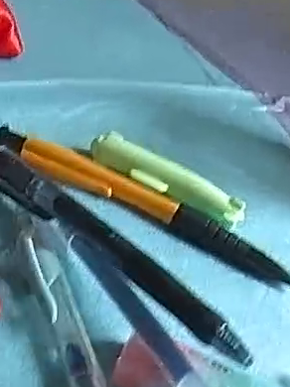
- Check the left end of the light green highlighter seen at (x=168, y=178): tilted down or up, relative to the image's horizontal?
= up
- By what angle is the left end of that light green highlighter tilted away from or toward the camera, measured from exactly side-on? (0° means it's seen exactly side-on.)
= away by 7 degrees
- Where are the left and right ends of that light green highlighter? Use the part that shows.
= (x=92, y=141) and (x=242, y=218)
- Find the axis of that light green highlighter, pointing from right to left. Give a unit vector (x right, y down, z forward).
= [-0.88, -0.45, 0.15]
